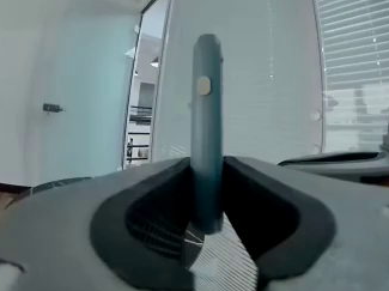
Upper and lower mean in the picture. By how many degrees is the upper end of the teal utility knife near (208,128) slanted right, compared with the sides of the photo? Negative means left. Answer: 1
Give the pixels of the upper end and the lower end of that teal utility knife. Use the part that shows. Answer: (210,34) and (205,232)
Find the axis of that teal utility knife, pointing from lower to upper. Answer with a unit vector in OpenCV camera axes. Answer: (0.03, -0.99, -0.15)
